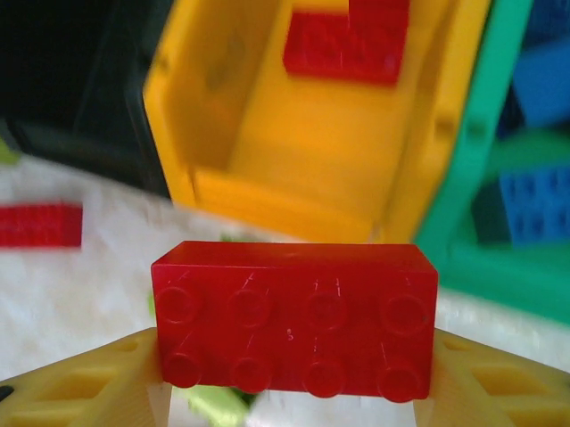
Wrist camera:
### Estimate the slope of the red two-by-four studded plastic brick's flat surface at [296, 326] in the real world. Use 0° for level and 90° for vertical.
16 degrees

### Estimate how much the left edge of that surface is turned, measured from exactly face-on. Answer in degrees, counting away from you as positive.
4

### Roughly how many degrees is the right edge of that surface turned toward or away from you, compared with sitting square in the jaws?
5 degrees toward me

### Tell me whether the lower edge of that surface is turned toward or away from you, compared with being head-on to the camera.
away from me

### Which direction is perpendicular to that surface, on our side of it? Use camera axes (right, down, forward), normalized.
(-0.09, 0.17, -0.98)

